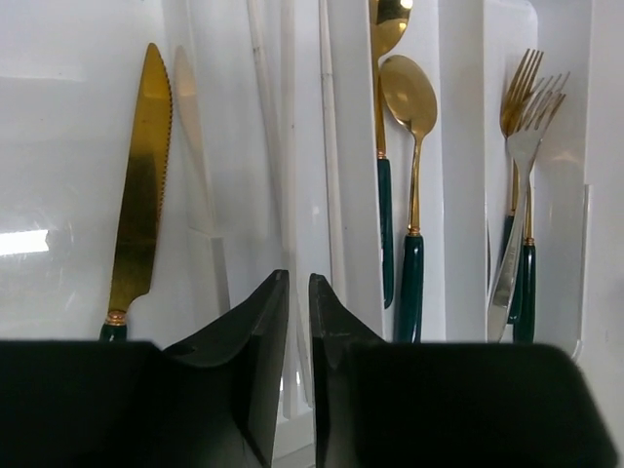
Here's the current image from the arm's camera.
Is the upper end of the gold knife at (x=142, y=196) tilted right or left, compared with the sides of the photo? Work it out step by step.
Ends: upper (x=165, y=48); lower (x=121, y=341)
Result: Right.
